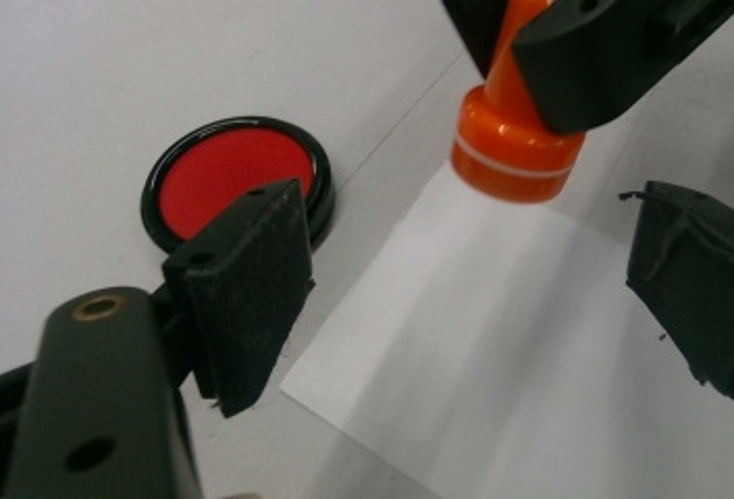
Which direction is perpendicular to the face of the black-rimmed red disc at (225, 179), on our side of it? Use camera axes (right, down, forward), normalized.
x=-0.11, y=-0.51, z=-0.85
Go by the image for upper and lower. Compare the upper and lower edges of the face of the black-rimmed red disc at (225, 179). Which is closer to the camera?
The lower edge.
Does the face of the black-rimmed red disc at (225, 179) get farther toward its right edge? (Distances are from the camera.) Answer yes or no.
No.
